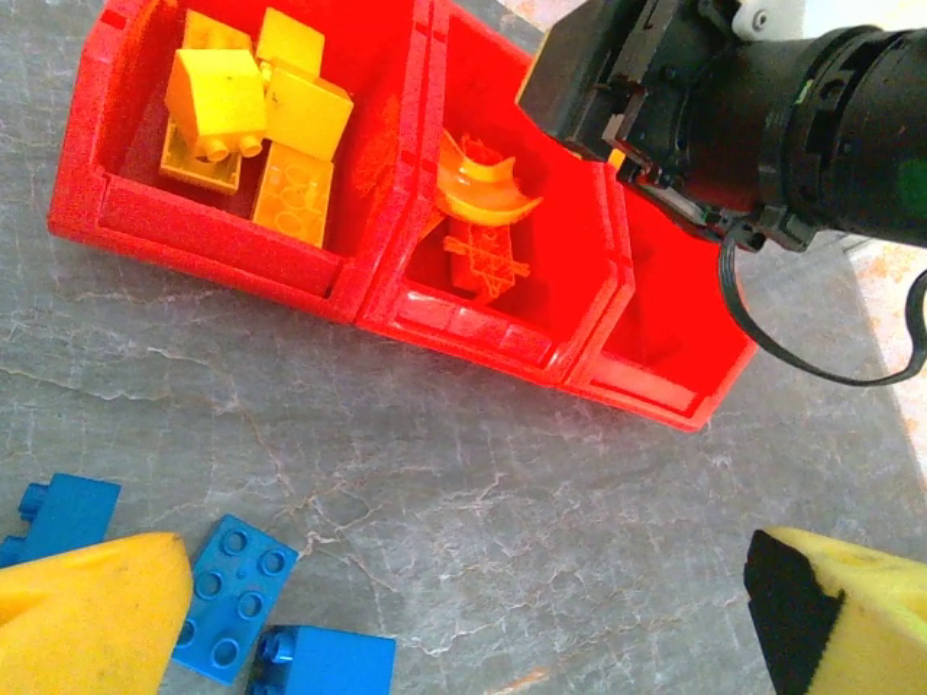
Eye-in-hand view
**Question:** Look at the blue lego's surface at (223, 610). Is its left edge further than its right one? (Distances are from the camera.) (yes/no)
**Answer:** no

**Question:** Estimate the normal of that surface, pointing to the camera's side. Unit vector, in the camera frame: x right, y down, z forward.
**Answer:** x=0.58, y=-0.37, z=-0.72

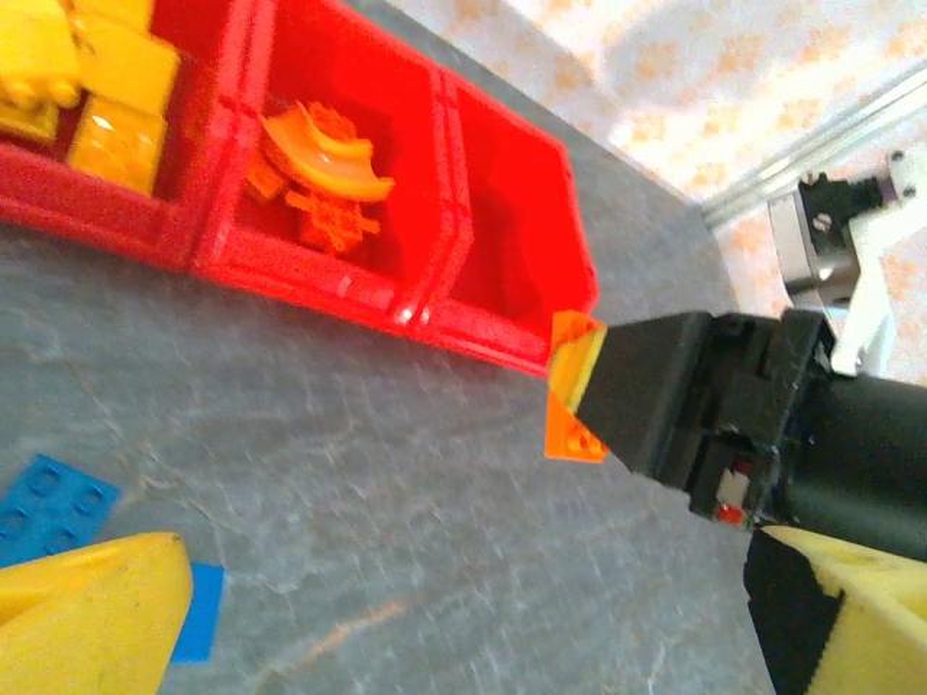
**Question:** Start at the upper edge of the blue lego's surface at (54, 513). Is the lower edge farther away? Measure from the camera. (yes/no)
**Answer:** no

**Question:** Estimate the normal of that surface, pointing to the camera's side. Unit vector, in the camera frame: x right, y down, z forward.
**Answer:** x=0.65, y=-0.41, z=-0.64

